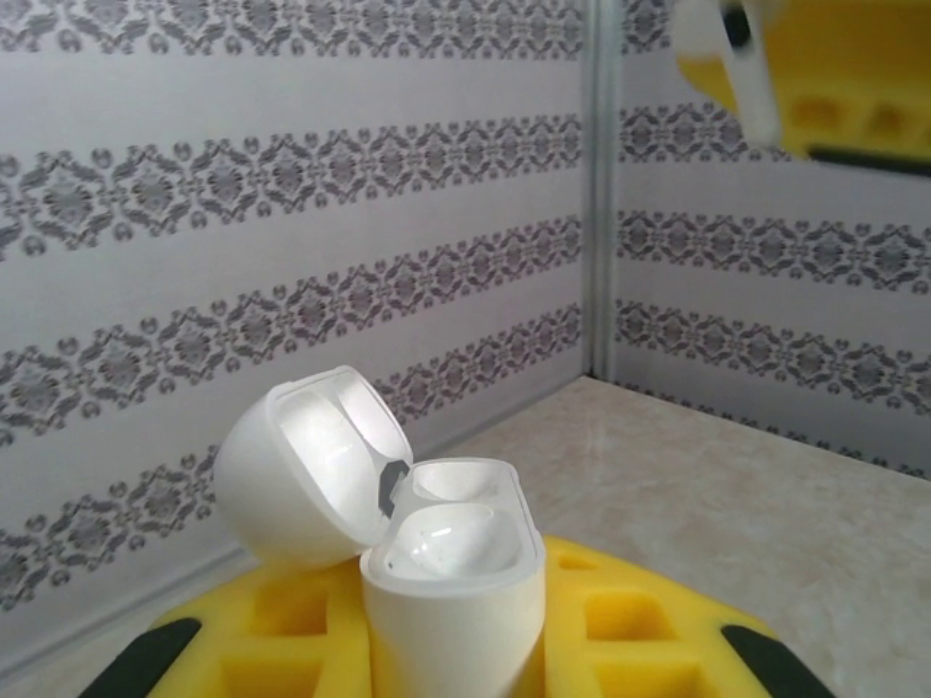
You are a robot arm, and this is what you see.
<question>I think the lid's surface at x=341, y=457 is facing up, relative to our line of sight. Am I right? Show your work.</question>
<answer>Normal (right, down, forward): x=0.82, y=-0.56, z=-0.14
Result: yes</answer>
